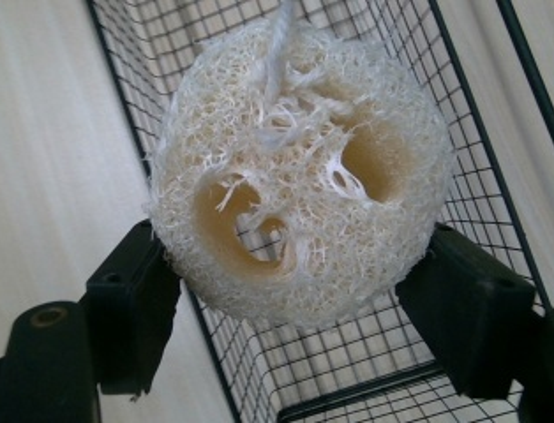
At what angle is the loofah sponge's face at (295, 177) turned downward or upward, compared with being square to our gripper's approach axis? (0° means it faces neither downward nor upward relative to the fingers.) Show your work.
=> Normal (right, down, forward): [0.02, 0.06, -1.00]
Fingers: [-0.07, -0.31, 0.95]
Result: Upward by 15°
